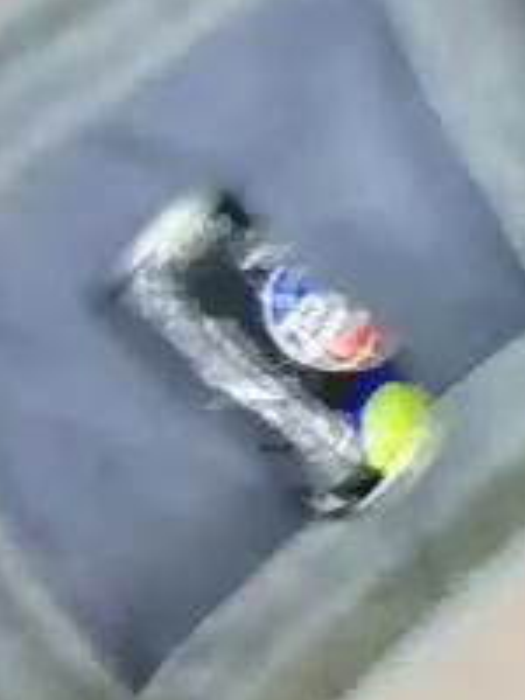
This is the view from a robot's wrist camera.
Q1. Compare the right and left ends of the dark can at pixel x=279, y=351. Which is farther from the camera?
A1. the right end

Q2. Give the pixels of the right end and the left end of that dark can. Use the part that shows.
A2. x=411, y=475 and x=152, y=222

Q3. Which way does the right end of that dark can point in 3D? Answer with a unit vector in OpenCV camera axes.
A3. x=0.73, y=0.67, z=0.15

